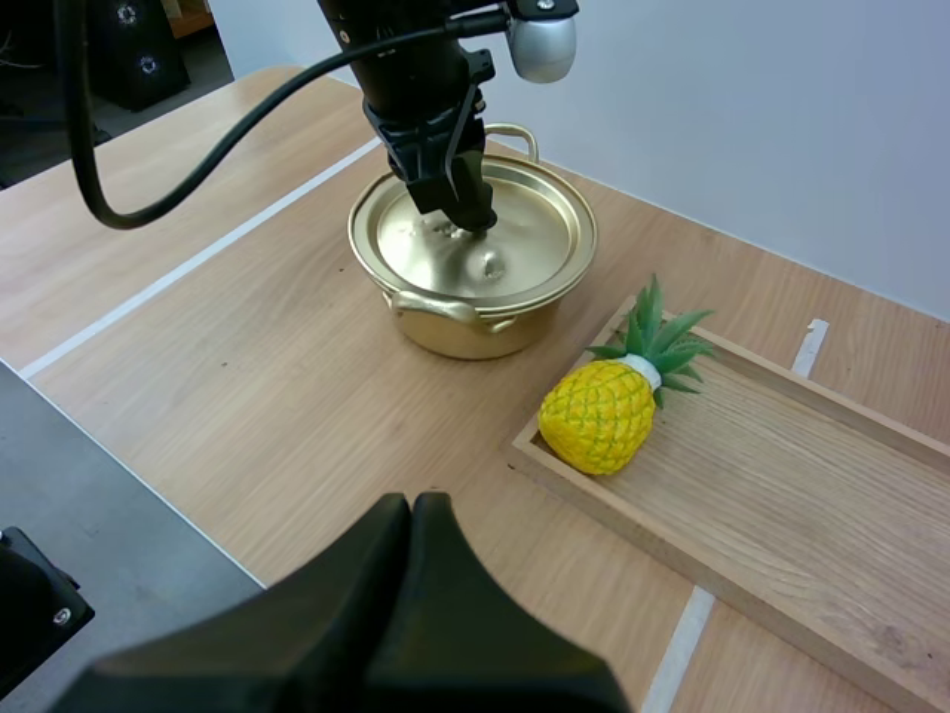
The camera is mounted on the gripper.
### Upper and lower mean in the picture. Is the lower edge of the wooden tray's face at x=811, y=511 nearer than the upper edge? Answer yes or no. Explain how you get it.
Normal (right, down, forward): (0.01, -0.63, -0.78)
Result: Yes.

